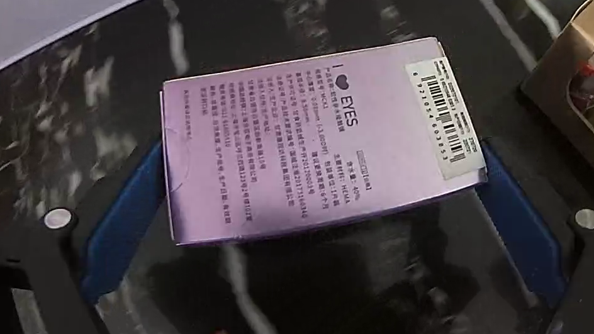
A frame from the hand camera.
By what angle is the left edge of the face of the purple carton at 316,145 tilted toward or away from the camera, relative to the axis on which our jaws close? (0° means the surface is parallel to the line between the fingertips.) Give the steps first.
Normal (right, down, forward): (-0.03, -0.19, -0.98)
Line between the fingertips: (1.00, 0.01, -0.04)
Result: Toward by 1 degree.
